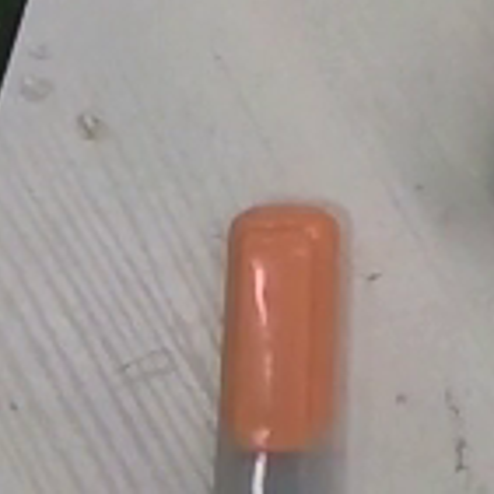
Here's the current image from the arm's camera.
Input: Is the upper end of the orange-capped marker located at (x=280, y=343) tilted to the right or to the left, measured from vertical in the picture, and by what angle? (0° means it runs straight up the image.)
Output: 3° to the right.
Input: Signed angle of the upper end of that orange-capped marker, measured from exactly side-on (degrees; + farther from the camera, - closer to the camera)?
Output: -6
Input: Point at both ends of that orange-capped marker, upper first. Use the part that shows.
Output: (x=287, y=204) and (x=274, y=493)
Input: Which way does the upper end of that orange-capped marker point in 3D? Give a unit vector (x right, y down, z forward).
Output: [0.03, -1.00, -0.04]
